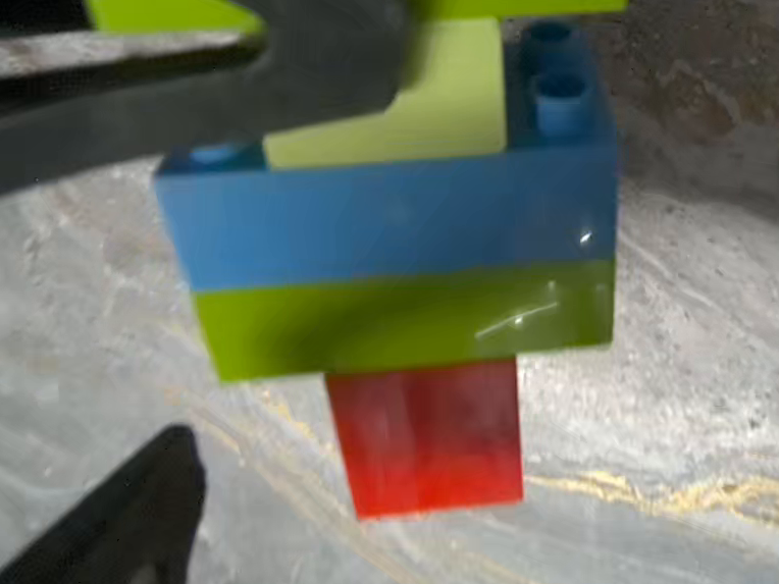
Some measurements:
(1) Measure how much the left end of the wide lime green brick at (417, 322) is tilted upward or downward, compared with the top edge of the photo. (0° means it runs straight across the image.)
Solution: down by 6 degrees
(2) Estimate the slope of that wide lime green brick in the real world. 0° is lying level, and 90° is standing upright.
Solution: 15 degrees
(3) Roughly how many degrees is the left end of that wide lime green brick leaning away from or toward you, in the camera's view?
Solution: away by 5 degrees
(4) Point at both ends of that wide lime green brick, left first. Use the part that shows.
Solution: (191, 345) and (618, 302)
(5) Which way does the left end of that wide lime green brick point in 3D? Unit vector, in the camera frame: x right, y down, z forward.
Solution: (-0.99, 0.05, 0.12)
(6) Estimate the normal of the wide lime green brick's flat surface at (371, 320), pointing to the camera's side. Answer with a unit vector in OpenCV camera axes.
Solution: (-0.04, 0.68, -0.73)
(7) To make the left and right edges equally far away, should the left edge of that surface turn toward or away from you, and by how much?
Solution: turn it toward me by 5 degrees
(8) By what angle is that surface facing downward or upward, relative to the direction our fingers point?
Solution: down by 1 degree
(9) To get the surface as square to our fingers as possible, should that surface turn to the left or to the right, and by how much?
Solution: turn it left by 8 degrees
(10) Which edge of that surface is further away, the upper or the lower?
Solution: lower
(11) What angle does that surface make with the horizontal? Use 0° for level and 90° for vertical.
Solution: 31 degrees
